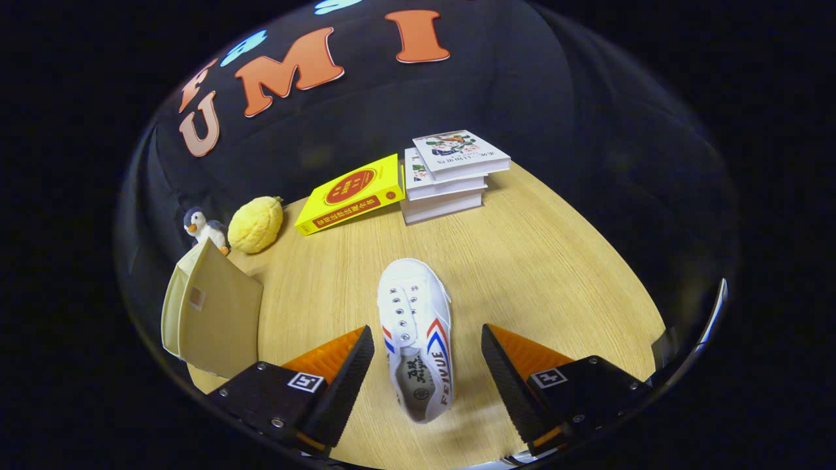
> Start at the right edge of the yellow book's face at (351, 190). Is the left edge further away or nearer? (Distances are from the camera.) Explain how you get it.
Normal (right, down, forward): x=-0.36, y=-0.62, z=-0.70
Result: Further away
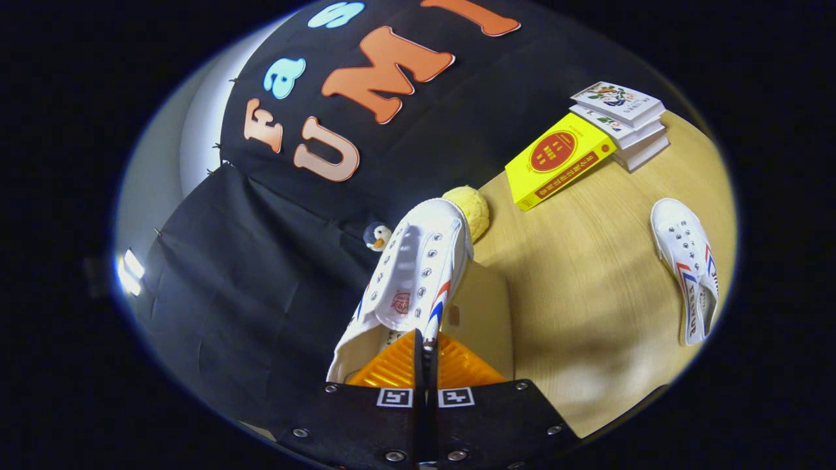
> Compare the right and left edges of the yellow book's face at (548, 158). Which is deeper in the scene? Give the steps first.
Normal (right, down, forward): x=-0.87, y=-0.40, z=-0.28
Result: Left
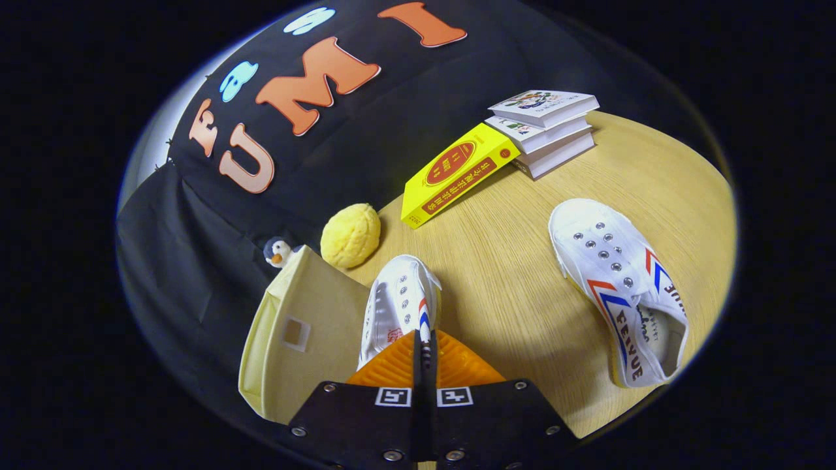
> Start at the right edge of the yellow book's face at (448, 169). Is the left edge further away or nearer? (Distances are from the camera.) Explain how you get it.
Normal (right, down, forward): x=-0.73, y=-0.49, z=-0.47
Result: Further away
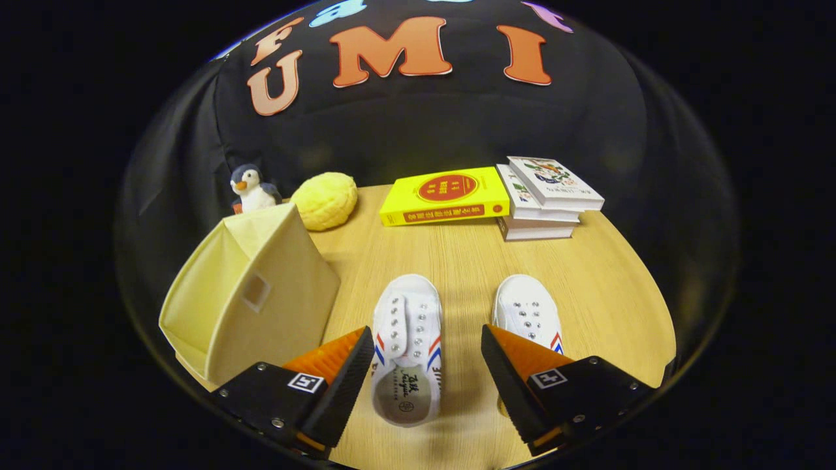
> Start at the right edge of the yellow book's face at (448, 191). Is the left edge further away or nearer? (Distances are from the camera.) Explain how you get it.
Normal (right, down, forward): x=-0.26, y=-0.72, z=-0.65
Result: Further away
